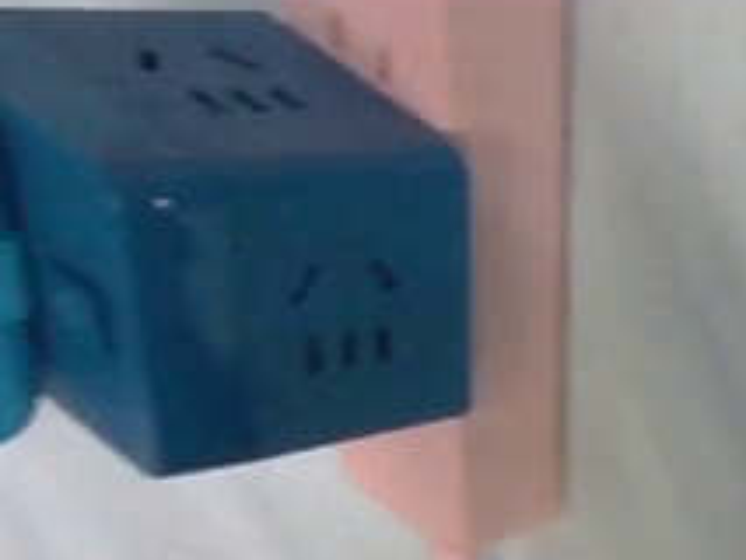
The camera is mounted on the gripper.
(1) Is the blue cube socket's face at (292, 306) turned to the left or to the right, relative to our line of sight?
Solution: to the right
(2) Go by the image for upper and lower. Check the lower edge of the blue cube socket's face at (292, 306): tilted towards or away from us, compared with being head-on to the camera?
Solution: away from us
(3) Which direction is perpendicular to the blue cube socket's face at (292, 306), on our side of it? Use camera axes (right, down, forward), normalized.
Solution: x=0.53, y=0.41, z=-0.74
